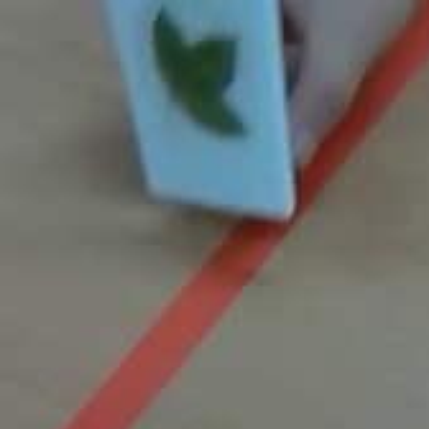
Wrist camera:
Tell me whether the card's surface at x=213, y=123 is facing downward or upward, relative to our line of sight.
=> Downward
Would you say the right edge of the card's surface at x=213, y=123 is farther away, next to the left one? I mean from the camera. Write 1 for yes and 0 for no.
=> 0
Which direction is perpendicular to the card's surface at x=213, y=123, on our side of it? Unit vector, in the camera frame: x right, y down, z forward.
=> x=-0.35, y=0.55, z=-0.76
